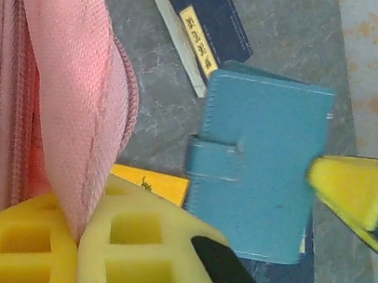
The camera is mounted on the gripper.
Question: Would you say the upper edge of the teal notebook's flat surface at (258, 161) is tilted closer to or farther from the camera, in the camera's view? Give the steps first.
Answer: Normal (right, down, forward): (0.32, 0.22, -0.92)
Result: Closer to the camera.

